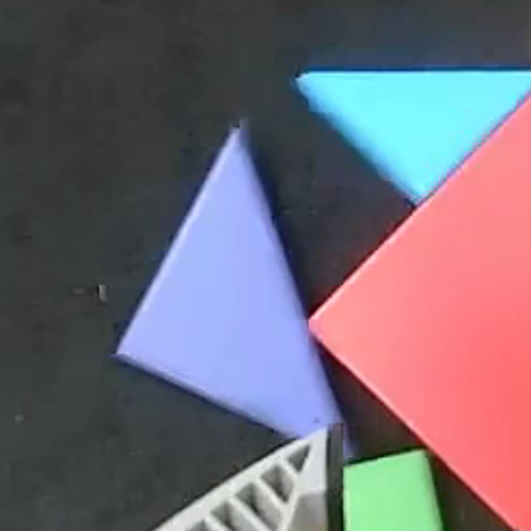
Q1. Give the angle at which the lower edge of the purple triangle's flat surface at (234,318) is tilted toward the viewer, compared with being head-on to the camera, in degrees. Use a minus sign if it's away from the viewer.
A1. 6

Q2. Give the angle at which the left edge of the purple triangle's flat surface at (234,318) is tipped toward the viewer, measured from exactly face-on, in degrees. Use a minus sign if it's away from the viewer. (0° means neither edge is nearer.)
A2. -8

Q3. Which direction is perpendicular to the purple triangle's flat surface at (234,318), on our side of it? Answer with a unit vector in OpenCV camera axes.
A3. x=-0.11, y=-0.16, z=-0.98

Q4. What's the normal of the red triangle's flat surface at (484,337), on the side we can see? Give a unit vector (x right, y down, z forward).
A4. x=-0.11, y=-0.16, z=-0.98

